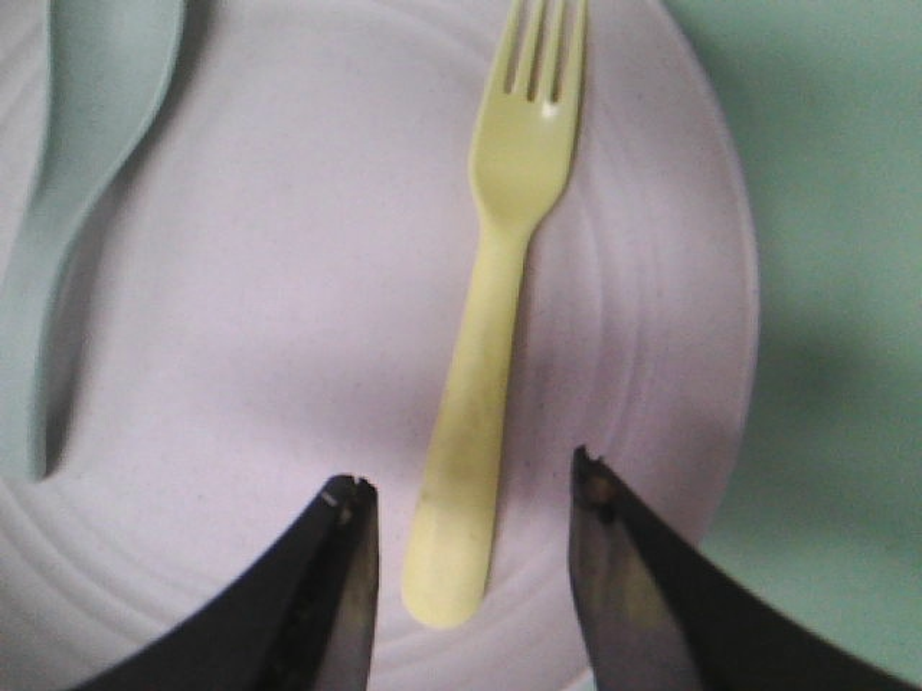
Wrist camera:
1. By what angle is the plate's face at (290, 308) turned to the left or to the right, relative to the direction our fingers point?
0 degrees
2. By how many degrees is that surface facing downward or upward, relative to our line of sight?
down by 3 degrees
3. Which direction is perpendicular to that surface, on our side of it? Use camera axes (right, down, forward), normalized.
[-0.02, 0.09, -1.00]
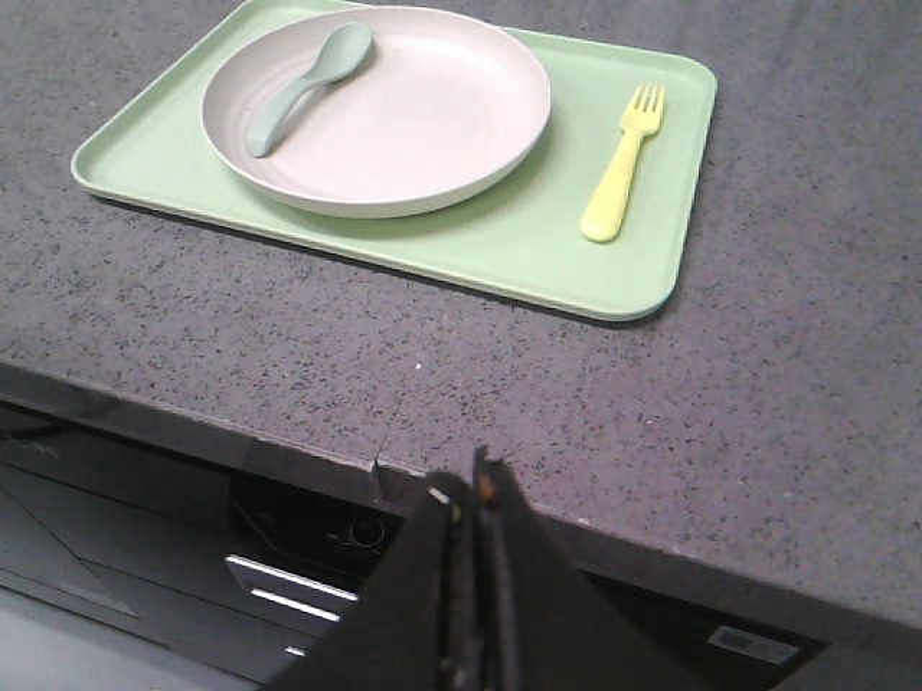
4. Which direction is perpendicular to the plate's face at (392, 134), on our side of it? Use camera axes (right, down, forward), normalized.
[0.02, -0.61, -0.79]
